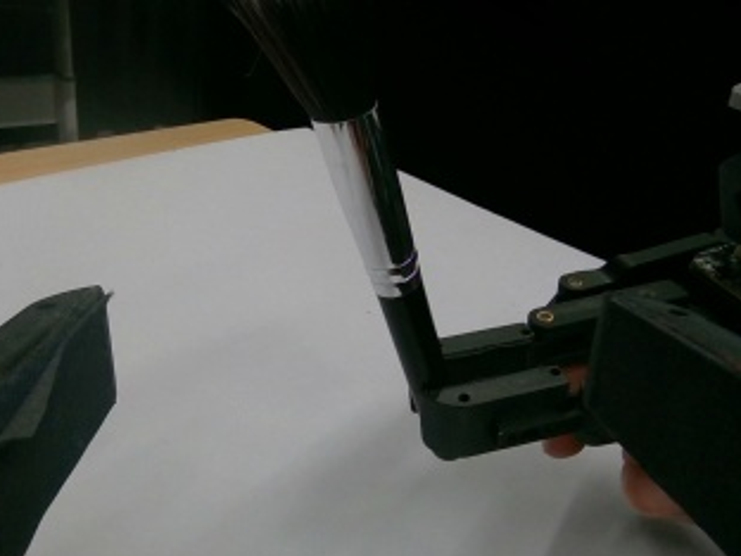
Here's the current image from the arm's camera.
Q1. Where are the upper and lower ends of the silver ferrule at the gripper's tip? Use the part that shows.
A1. <343, 111> and <403, 295>

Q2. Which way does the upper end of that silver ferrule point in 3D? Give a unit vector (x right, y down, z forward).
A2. x=-0.27, y=-0.77, z=-0.58

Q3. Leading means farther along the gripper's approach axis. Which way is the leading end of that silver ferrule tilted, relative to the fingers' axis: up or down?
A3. Down

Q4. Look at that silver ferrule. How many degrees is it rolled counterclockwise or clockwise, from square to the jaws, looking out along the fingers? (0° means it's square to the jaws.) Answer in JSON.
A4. {"direction": "counterclockwise", "degrees": 22}

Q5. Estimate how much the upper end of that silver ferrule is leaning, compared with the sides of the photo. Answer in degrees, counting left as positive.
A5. 18

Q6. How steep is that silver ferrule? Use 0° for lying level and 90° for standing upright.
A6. 59 degrees

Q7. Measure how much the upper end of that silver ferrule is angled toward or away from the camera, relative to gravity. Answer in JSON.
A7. {"direction": "toward", "degrees": 10}

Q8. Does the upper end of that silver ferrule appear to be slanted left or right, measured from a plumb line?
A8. Left

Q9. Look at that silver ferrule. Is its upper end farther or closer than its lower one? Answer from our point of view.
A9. Closer

